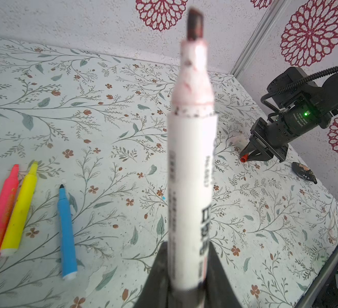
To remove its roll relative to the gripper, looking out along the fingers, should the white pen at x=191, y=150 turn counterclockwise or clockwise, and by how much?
Turn it counterclockwise by 2°.
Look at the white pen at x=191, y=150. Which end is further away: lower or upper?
The lower end.
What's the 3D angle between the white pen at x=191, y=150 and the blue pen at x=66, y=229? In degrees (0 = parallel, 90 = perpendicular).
49°.
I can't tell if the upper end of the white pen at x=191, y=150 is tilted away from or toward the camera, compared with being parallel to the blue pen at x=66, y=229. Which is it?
Toward the camera.
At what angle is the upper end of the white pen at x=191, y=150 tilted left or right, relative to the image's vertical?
Right by 2°.
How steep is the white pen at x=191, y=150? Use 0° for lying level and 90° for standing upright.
49°.
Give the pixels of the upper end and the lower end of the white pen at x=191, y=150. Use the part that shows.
x=194, y=8 and x=186, y=291
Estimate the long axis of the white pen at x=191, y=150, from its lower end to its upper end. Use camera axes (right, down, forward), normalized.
(0.00, -0.97, -0.25)
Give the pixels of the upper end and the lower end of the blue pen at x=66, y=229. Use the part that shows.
x=61, y=184 and x=71, y=279
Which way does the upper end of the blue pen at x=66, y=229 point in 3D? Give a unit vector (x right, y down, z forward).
(-0.37, -0.80, 0.48)
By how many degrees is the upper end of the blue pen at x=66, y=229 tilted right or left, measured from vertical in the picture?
Left by 6°.
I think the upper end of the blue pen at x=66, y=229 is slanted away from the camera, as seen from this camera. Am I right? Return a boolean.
True
